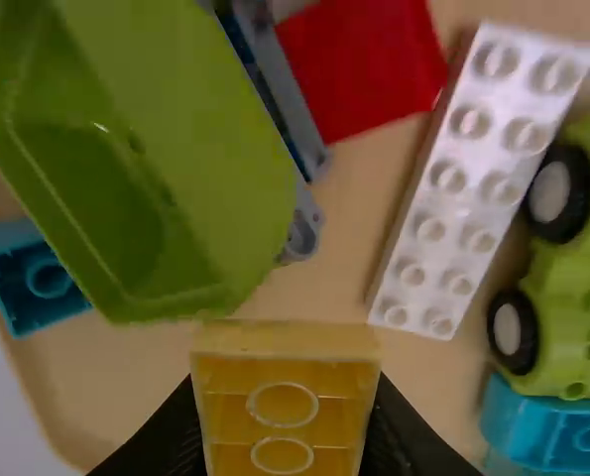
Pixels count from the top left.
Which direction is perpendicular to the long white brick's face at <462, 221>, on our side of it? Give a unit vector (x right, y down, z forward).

x=-0.12, y=0.41, z=-0.91

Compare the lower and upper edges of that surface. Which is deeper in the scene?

The lower edge.

